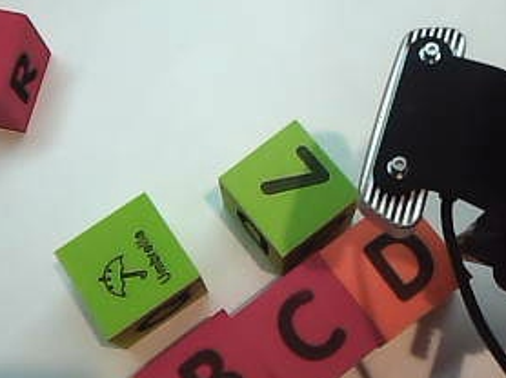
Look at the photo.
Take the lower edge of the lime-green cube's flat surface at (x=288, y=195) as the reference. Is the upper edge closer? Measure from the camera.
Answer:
No
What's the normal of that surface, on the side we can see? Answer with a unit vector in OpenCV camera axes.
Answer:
(-0.02, -0.26, -0.97)
